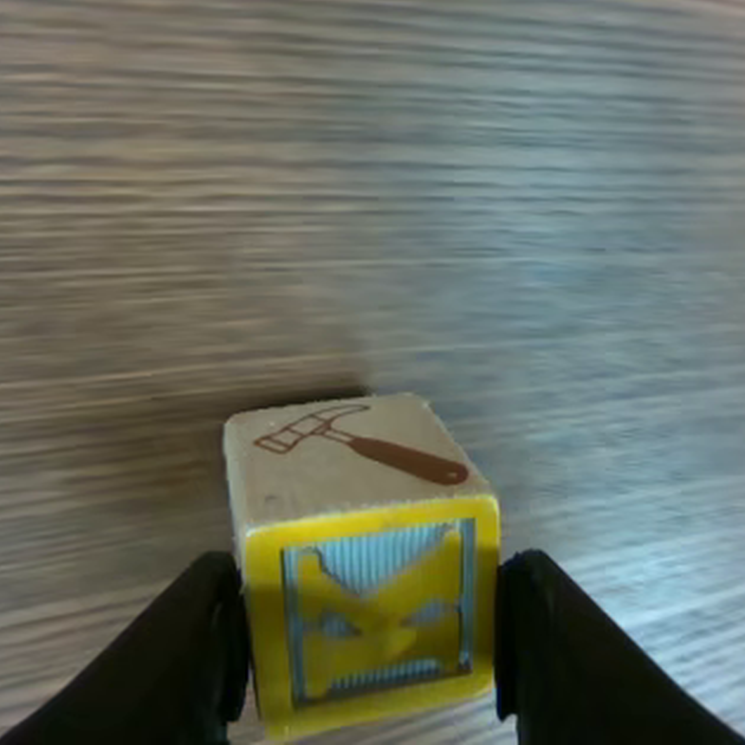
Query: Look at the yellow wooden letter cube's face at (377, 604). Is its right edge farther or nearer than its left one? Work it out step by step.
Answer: Normal (right, down, forward): (0.23, 0.28, -0.93)
Result: farther
